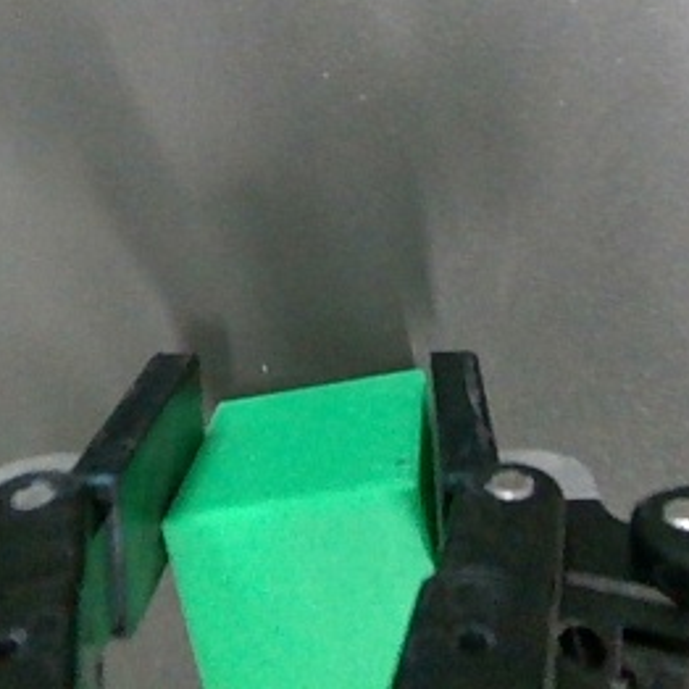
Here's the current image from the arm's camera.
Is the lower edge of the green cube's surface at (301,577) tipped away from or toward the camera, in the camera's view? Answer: Away.
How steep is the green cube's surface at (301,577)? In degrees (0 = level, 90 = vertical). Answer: 6°.
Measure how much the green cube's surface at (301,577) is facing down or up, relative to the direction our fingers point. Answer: Down by 1°.
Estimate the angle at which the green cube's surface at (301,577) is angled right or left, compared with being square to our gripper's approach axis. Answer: Left by 4°.
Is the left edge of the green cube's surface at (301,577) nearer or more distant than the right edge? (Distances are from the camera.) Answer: More distant.
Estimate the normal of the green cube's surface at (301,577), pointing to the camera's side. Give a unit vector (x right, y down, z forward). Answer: x=-0.09, y=0.35, z=-0.93
